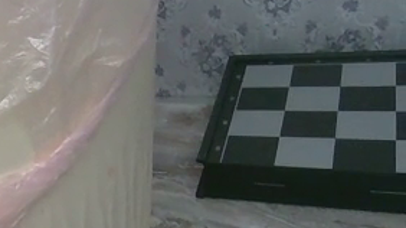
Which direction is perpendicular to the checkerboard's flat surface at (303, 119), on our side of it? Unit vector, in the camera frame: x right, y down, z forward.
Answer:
(-0.02, -0.84, -0.55)
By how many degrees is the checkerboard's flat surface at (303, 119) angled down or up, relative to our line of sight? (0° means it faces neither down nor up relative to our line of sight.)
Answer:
up by 56°
